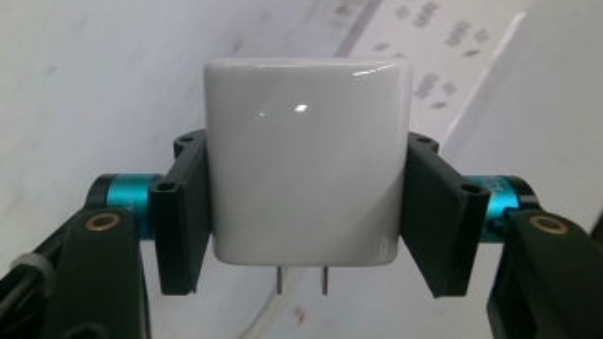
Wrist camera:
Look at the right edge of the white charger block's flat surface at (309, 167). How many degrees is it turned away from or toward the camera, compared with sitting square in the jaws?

Toward the camera by 2 degrees.

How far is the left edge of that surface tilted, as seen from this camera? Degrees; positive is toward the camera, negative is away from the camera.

4

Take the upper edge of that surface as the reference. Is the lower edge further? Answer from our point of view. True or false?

True.

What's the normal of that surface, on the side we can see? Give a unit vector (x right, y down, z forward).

x=0.04, y=0.28, z=-0.96

